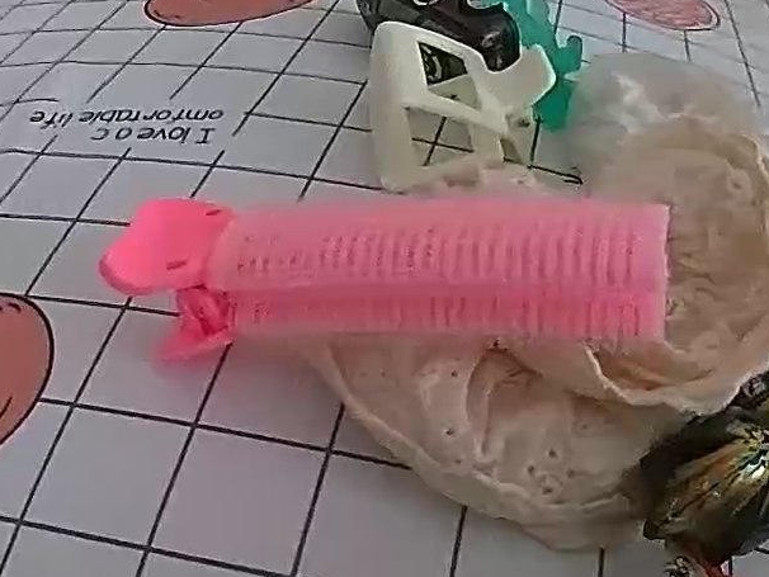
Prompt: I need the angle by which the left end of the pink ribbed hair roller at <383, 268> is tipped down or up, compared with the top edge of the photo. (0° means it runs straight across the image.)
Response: 0°

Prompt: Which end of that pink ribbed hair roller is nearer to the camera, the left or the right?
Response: right

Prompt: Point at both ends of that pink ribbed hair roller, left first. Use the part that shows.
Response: <99, 282> and <667, 283>

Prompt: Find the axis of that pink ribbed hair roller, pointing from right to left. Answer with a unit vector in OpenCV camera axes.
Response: (-0.95, -0.02, 0.30)

